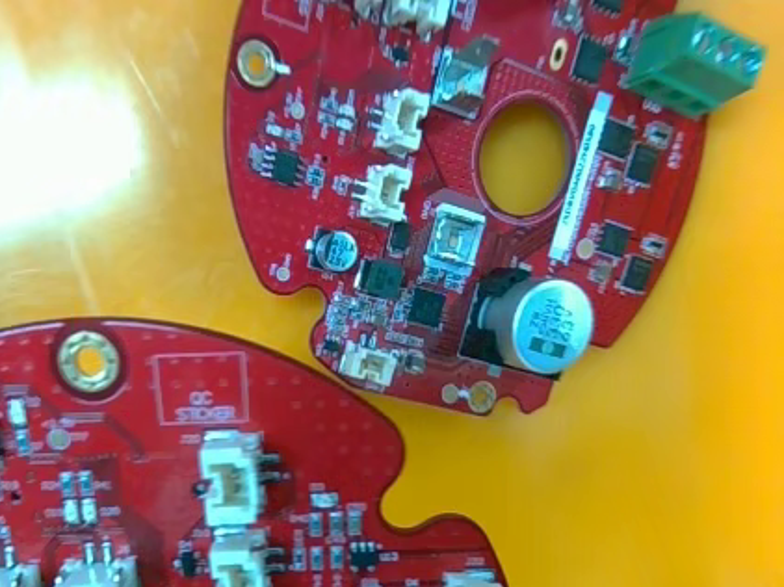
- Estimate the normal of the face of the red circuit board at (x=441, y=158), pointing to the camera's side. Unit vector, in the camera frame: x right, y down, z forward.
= x=0.34, y=0.04, z=-0.94
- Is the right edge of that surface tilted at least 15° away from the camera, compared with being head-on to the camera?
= yes
